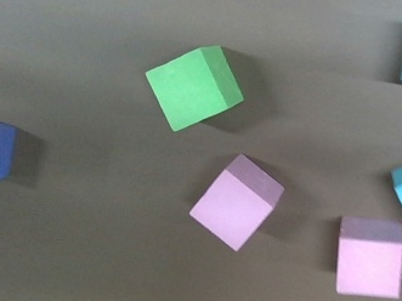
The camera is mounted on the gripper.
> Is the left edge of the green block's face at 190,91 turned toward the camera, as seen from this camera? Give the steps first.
Normal (right, down, forward): [-0.36, 0.25, -0.90]
Result: Nope
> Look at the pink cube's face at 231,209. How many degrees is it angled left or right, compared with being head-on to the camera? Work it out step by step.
Normal (right, down, forward): [-0.35, 0.23, -0.91]
Result: 18° left
